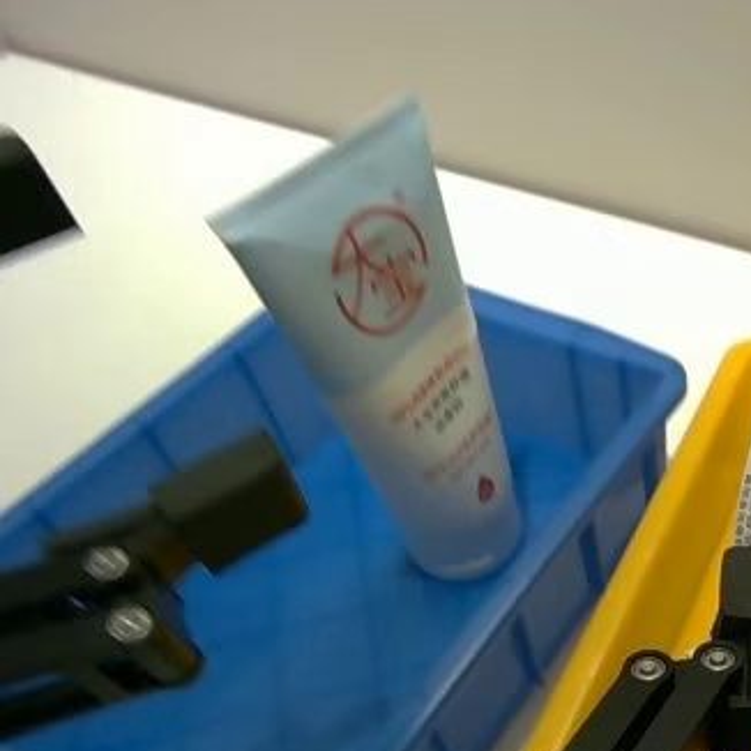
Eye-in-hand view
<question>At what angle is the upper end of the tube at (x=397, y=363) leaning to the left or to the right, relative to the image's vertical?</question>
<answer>23° to the left</answer>
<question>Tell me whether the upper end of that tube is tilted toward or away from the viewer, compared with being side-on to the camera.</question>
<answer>Toward the viewer</answer>
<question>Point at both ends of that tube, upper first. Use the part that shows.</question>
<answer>(x=294, y=124) and (x=486, y=571)</answer>
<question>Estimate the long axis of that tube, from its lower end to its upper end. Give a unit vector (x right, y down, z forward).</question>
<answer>x=-0.29, y=-0.71, z=-0.64</answer>
